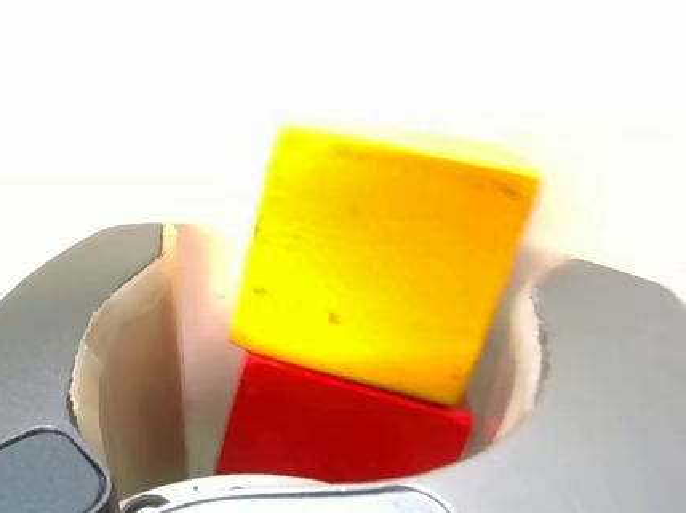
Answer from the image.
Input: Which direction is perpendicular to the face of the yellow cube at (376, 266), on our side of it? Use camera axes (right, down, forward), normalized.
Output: [-0.03, 0.23, -0.97]
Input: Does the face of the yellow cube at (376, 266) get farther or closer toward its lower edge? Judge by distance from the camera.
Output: farther
